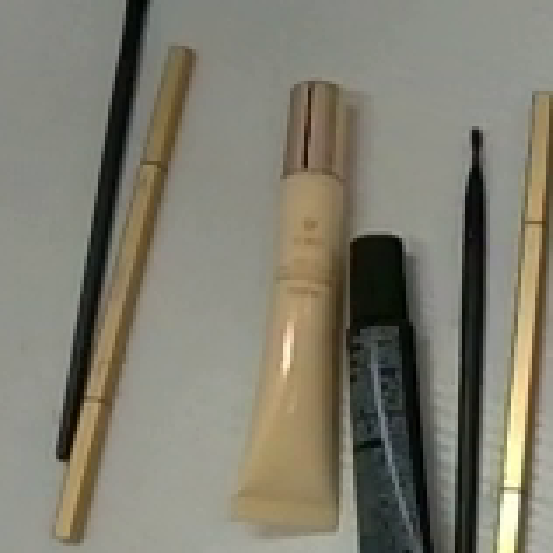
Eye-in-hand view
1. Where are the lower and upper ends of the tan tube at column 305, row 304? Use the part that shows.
column 288, row 530 and column 322, row 82
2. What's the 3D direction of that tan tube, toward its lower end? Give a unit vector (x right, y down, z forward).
[-0.08, 0.96, -0.26]
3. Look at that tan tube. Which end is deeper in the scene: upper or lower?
the upper end
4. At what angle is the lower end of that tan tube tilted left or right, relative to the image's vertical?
left by 4°
